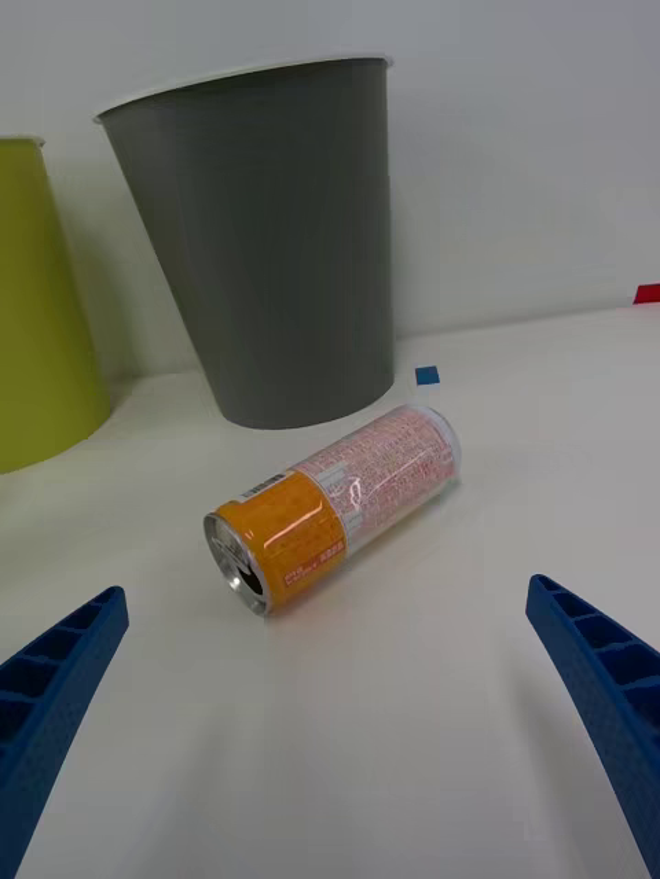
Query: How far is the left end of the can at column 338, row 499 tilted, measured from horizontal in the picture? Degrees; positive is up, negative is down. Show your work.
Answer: Ends: left column 226, row 578; right column 447, row 421
Result: -35
